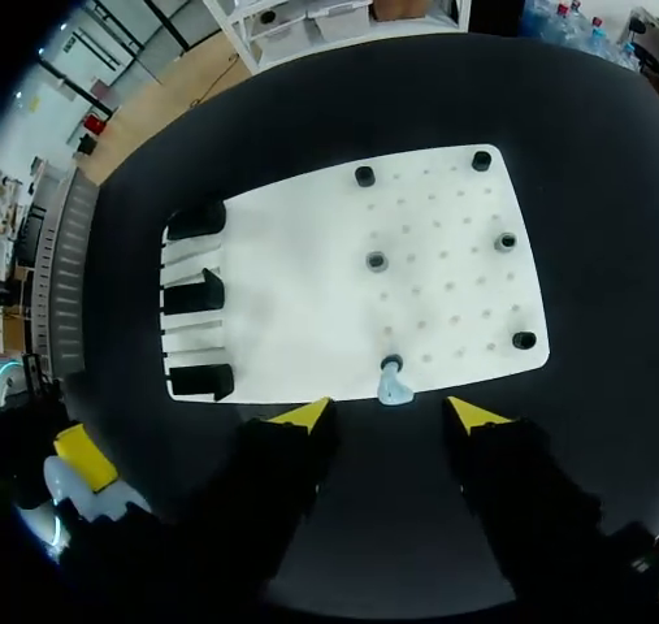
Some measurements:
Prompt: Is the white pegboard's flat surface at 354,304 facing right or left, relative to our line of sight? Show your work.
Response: Normal (right, down, forward): (-0.30, -0.06, -0.95)
Result: left

